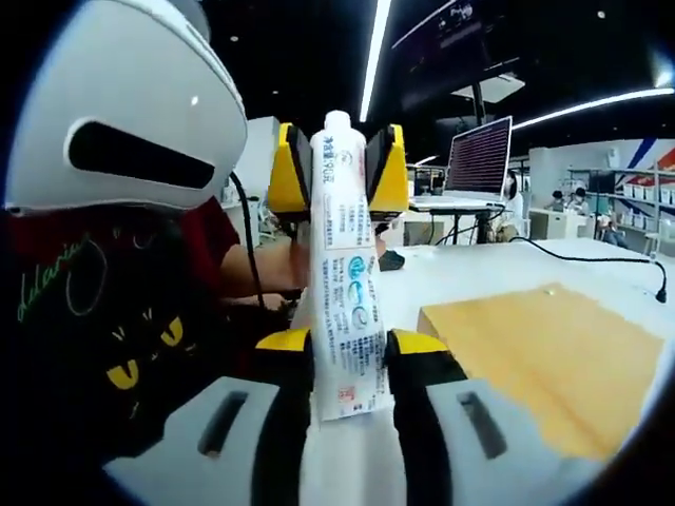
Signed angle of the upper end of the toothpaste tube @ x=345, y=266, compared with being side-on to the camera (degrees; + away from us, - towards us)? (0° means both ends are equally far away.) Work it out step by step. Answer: Ends: upper x=337, y=111; lower x=354, y=419
Axis, lower to upper (right, down, forward): (-0.05, -0.99, 0.09)
Result: 3
